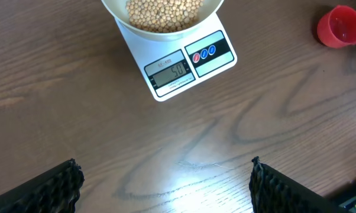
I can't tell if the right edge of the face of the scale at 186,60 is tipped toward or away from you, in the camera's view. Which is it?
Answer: Away from me
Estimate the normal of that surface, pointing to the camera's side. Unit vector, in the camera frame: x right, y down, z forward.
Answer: [0.11, 0.04, -0.99]
